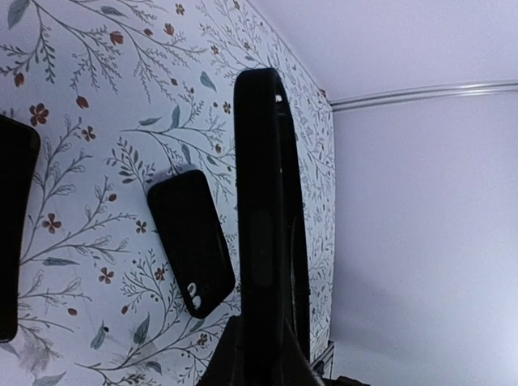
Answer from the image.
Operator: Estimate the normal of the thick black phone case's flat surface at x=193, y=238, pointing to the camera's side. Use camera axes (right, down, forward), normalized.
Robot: x=0.83, y=0.00, z=-0.56
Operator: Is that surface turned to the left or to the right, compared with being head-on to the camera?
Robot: To the right
